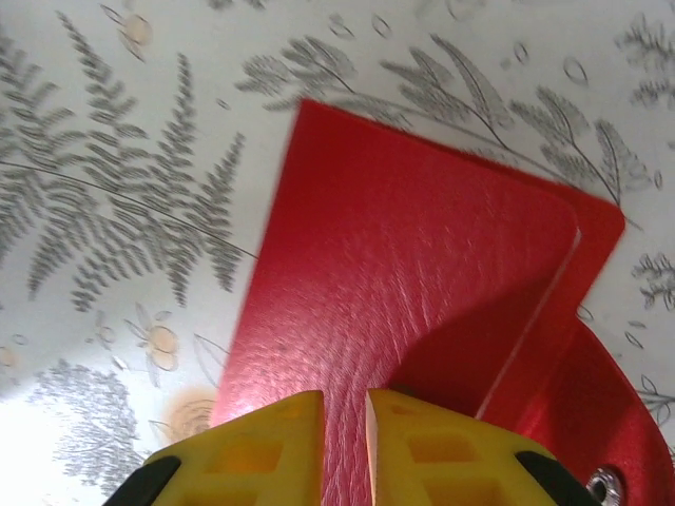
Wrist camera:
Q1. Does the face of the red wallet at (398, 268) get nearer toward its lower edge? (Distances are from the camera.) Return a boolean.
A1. false

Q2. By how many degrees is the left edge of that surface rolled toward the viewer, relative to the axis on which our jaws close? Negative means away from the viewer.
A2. -18

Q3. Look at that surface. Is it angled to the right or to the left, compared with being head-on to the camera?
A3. left

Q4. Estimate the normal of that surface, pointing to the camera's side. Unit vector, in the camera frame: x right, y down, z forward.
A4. x=-0.30, y=0.20, z=-0.93

